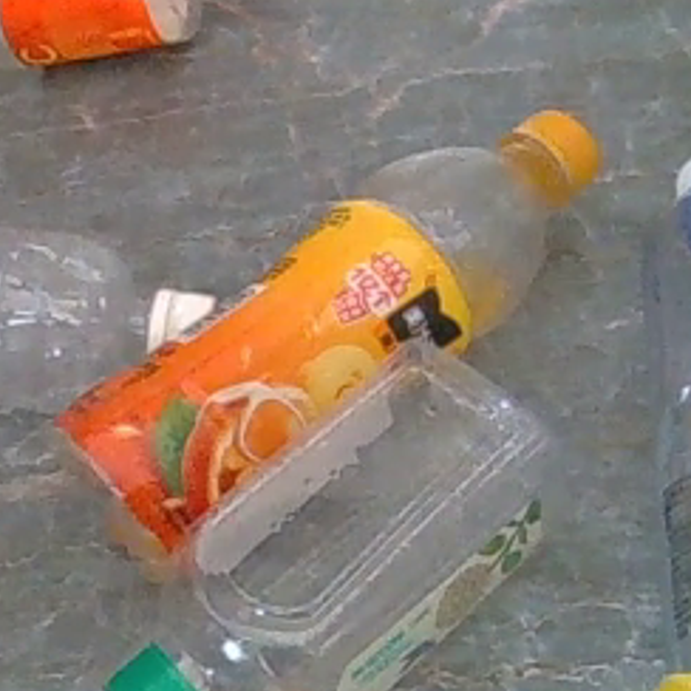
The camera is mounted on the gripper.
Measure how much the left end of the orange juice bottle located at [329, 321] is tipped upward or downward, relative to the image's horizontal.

36 deg downward.

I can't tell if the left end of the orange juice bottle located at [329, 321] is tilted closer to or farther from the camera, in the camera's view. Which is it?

Closer to the camera.

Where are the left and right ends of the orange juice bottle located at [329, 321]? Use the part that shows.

[88, 492] and [591, 133]

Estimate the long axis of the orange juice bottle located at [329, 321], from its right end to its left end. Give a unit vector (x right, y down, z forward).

[-0.74, 0.55, -0.40]

